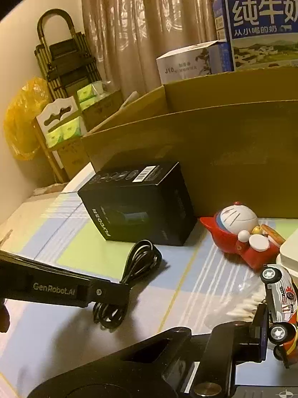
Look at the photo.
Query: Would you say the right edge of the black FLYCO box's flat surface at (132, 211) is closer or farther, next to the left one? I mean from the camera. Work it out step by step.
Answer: Normal (right, down, forward): (-0.51, 0.56, -0.65)
Result: Closer.
